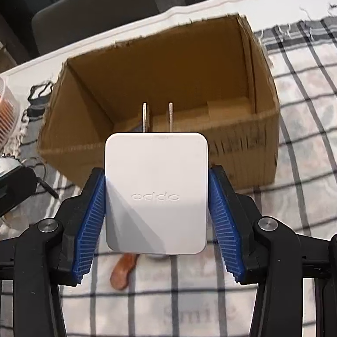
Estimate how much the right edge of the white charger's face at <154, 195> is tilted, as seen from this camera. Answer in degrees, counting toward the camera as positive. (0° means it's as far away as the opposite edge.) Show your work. Normal (right, down, forward): (-0.04, 0.11, -0.99)
Result: 6
